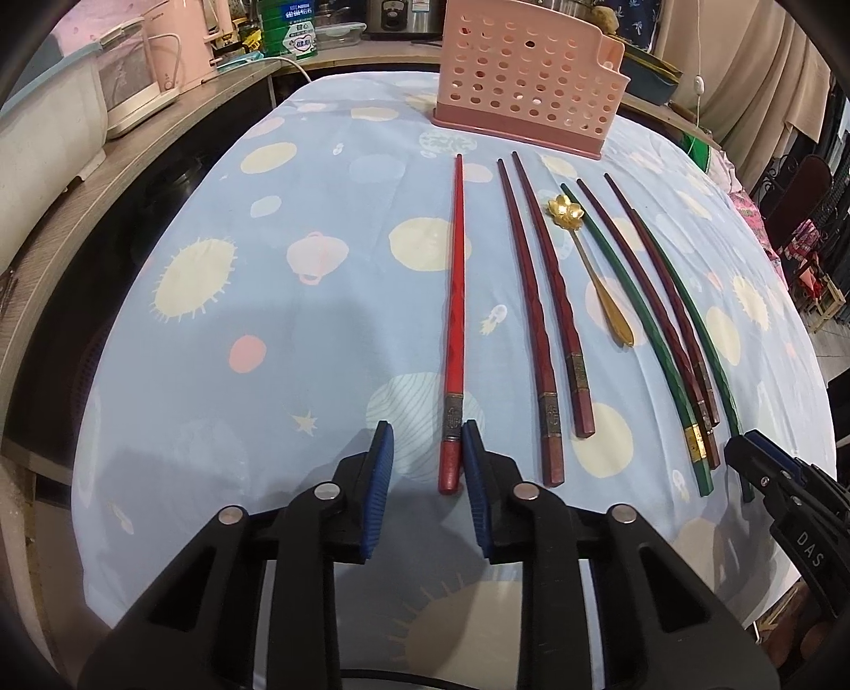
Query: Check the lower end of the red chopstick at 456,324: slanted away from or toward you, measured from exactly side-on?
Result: Toward.
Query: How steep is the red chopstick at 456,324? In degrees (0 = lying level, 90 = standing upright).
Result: 0°.
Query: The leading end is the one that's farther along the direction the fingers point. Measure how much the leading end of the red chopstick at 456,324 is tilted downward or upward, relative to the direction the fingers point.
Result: Up by 45°.
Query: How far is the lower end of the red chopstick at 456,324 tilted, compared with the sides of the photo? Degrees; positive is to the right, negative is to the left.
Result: -2
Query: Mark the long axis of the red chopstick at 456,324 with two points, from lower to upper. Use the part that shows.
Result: 447,494 and 459,154
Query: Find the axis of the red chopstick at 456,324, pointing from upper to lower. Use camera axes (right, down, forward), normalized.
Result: (-0.08, 0.87, -0.49)
